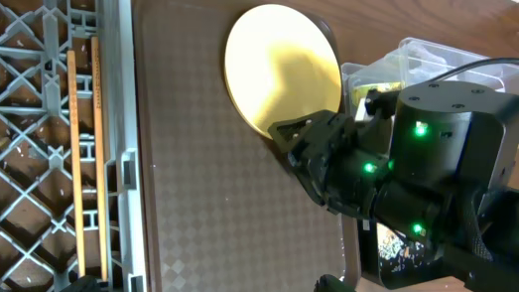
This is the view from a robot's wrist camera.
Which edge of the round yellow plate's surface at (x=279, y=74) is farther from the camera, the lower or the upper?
Upper
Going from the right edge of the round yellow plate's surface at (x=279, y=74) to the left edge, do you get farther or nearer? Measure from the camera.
Nearer
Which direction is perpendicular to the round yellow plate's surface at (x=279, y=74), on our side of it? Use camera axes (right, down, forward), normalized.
(0.55, -0.16, -0.82)
